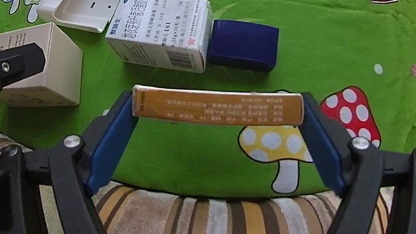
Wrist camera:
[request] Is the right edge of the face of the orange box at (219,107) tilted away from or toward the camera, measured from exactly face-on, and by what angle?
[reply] 0 degrees.
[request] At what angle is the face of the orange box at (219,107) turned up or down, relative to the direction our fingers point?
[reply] 33 degrees up.
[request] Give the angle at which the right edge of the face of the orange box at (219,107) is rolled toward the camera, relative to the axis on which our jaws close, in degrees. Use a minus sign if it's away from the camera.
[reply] 1
